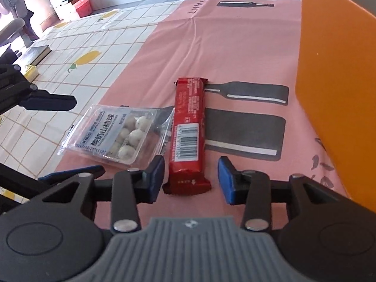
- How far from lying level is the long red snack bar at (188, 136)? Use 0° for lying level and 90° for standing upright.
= 2°
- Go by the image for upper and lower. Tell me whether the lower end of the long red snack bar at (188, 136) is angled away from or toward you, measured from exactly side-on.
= Toward
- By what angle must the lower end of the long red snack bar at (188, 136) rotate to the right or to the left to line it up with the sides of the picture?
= Turn it 2° right
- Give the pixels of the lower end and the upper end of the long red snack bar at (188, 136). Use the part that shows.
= (186, 195) and (190, 77)
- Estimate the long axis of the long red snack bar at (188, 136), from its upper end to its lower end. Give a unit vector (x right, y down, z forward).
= (-0.03, 0.82, -0.57)
